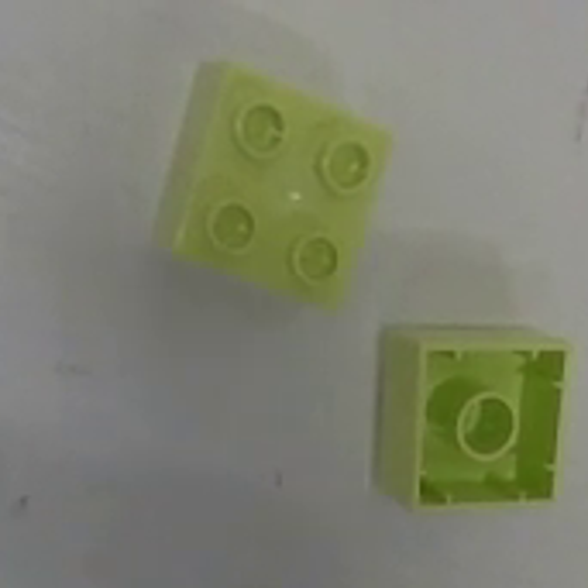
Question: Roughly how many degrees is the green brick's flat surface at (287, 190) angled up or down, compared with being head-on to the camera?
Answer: down by 4 degrees

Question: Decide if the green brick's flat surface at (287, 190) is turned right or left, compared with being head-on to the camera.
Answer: right

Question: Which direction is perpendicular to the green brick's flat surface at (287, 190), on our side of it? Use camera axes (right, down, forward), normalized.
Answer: (0.32, 0.12, -0.94)

